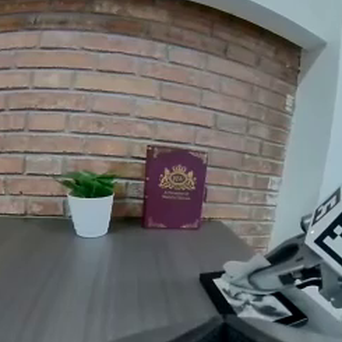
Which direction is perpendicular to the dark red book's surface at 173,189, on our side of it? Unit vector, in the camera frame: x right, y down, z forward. x=0.13, y=0.08, z=-0.99
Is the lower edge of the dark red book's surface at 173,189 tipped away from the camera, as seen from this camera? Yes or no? yes
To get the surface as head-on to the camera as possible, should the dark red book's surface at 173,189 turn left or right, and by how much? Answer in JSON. {"turn": "left", "degrees": 8}
